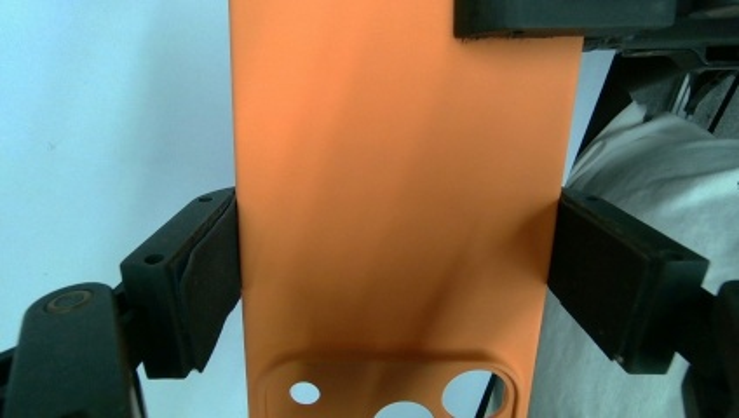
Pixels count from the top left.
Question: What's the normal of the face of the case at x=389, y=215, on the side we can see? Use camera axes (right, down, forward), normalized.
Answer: x=0.01, y=0.24, z=-0.97

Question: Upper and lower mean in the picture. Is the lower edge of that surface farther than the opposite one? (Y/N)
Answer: Y

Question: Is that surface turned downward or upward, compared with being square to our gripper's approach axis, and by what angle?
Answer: upward by 4°

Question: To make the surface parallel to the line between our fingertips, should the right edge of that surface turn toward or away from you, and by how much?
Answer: turn it toward me by 1°

